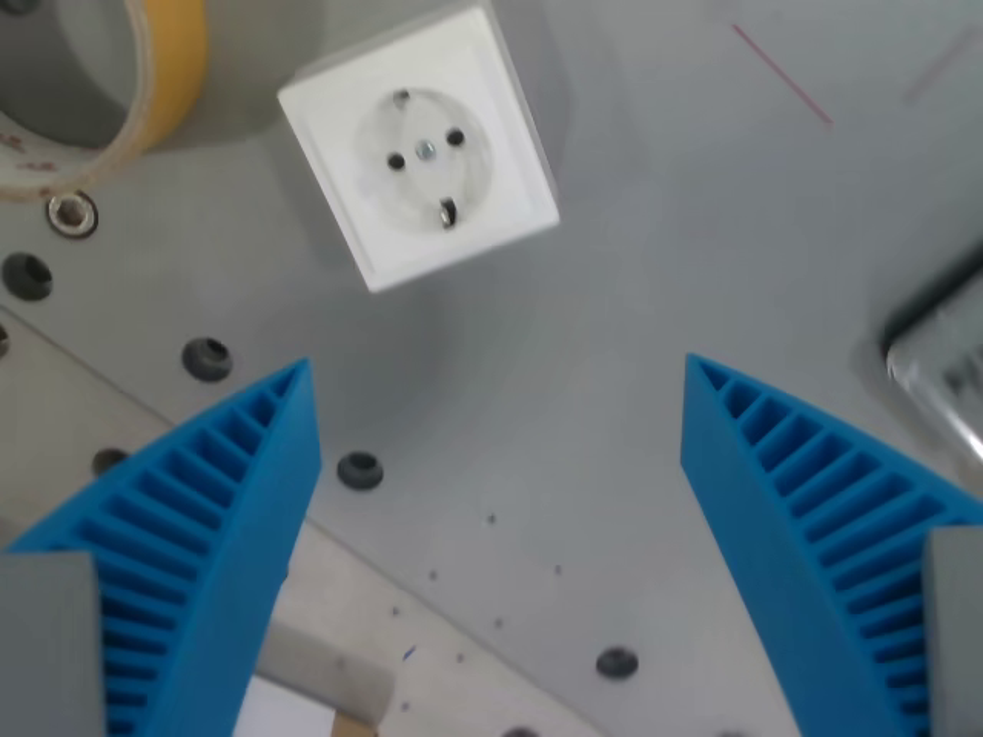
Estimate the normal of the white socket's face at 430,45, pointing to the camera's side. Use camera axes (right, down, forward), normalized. x=-0.04, y=0.39, z=-0.92
